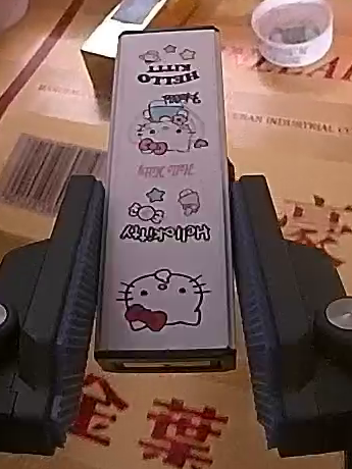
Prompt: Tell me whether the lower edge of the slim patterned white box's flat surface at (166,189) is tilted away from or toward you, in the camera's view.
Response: Toward me

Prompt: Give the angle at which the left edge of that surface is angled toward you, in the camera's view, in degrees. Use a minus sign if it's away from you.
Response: -7

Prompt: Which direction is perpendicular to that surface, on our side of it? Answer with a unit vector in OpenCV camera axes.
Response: x=-0.10, y=-0.41, z=-0.91

